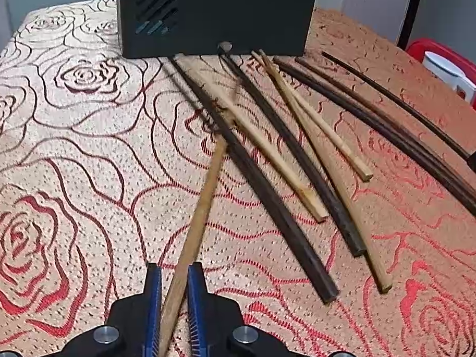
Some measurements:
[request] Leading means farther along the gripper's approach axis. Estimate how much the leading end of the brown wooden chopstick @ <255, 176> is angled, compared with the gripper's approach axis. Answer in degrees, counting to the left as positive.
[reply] 18
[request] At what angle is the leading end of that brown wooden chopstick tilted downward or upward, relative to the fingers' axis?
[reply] 32° up
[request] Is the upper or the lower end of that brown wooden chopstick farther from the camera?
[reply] upper
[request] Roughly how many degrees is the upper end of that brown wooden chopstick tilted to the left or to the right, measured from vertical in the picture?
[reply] 33° left
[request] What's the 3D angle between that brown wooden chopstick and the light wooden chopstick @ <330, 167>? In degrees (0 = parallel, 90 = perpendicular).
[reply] 13°
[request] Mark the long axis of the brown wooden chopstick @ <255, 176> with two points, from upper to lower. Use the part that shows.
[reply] <170, 56> and <330, 301>
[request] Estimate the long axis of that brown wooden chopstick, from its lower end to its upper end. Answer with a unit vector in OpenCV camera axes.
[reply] [-0.41, -0.68, 0.61]
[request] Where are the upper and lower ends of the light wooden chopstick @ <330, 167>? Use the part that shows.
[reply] <257, 50> and <386, 292>
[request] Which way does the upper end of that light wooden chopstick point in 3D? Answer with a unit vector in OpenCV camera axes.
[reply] [-0.19, -0.71, 0.68]
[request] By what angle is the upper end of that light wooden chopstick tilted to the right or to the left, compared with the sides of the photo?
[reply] 28° left
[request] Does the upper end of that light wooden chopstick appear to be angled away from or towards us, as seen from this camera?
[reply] away
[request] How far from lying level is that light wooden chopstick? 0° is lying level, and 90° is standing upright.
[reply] 1°
